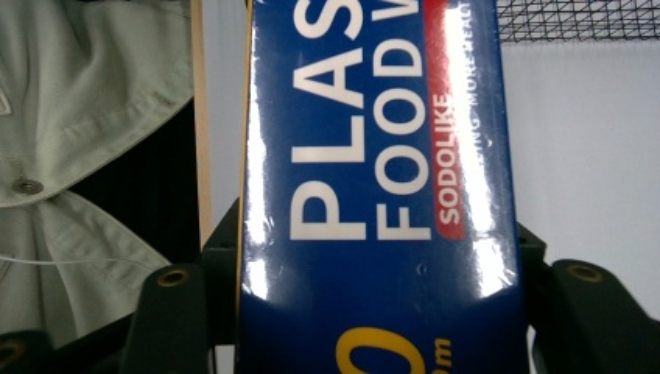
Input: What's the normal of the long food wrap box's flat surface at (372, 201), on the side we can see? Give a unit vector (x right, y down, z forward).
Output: [-0.06, -0.15, -0.99]
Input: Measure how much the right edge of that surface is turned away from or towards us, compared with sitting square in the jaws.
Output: 4 degrees towards
